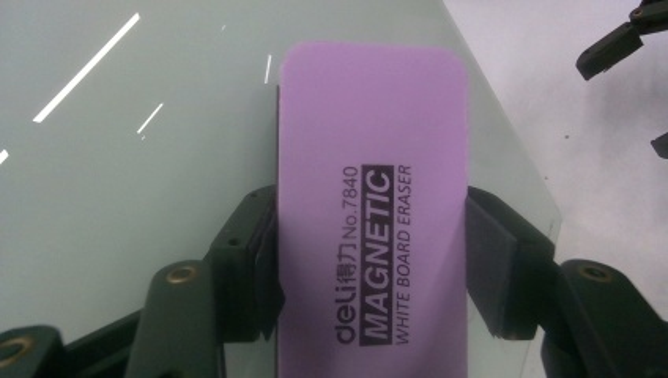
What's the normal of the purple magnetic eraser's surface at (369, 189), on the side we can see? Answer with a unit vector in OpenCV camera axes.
x=0.04, y=-0.06, z=-1.00
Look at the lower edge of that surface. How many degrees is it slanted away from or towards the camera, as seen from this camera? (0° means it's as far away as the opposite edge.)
3° towards
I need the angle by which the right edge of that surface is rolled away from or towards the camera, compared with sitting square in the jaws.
2° away
